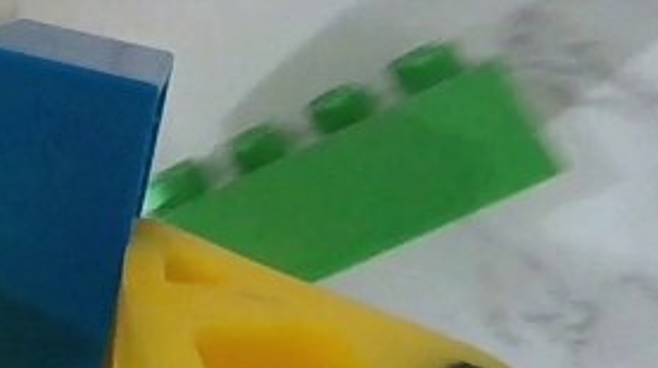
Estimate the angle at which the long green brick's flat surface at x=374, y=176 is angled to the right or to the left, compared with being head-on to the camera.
Right by 7 degrees.
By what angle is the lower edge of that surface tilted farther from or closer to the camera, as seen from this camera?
Farther by 7 degrees.
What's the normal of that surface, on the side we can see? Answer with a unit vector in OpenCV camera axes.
x=0.07, y=0.13, z=-0.99
